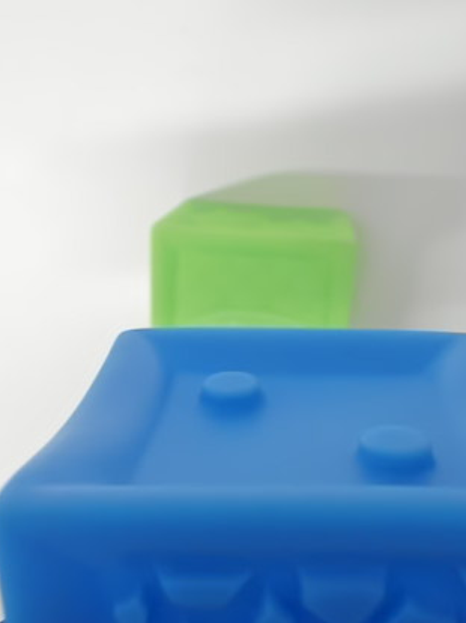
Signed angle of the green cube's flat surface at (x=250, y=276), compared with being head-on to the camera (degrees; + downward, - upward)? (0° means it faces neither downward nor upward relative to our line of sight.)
12
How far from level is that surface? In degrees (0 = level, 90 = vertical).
1 degree
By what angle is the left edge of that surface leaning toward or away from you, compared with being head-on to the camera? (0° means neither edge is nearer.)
4 degrees away
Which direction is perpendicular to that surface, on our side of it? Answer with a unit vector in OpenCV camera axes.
x=-0.09, y=0.26, z=-0.96
